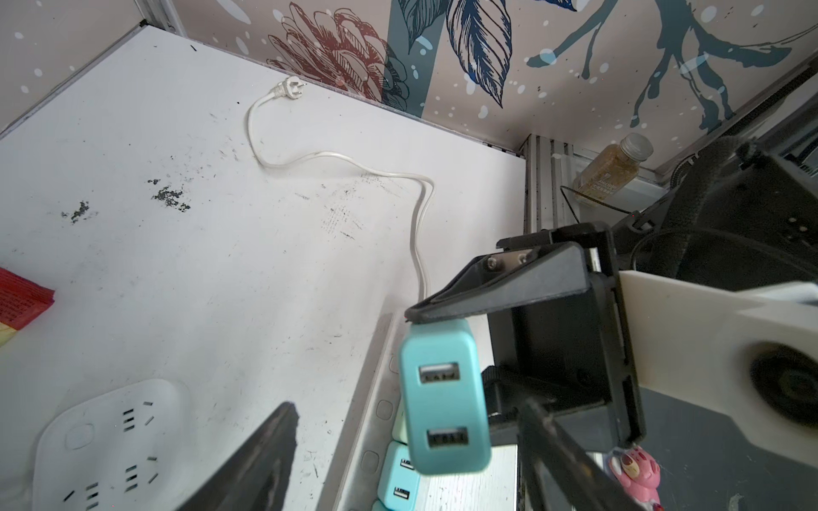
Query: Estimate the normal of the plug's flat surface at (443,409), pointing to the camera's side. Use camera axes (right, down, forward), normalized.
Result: [-0.14, -0.05, -0.99]
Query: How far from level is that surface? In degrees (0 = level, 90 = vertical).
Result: 30°
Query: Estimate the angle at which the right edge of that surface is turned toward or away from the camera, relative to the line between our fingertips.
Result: toward the camera by 9°
